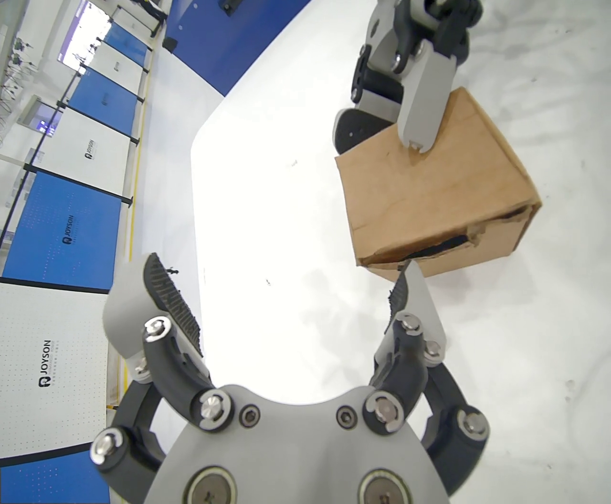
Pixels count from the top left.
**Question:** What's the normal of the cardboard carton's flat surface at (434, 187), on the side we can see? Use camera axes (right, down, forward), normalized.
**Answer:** [-0.60, -0.28, -0.75]

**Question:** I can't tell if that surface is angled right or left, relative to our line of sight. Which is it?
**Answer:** left

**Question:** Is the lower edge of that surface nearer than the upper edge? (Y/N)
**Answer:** Y

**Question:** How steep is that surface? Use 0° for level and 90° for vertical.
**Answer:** 4°

